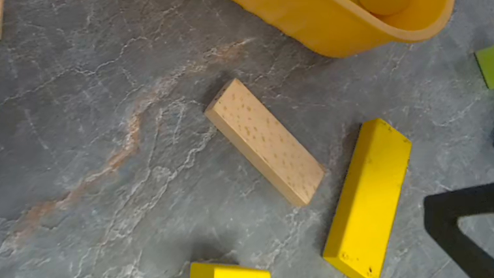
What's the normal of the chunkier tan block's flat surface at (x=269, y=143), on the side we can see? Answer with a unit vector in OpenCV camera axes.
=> x=0.48, y=-0.13, z=-0.87
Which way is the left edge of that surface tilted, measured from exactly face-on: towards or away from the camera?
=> towards the camera
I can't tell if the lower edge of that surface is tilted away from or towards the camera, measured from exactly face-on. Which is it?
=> towards the camera
